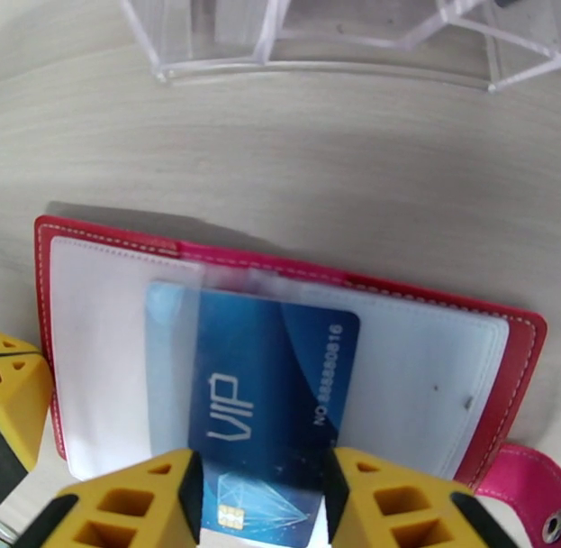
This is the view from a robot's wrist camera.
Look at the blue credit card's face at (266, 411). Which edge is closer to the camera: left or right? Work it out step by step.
Normal (right, down, forward): [-0.16, 0.14, -0.98]
Result: right
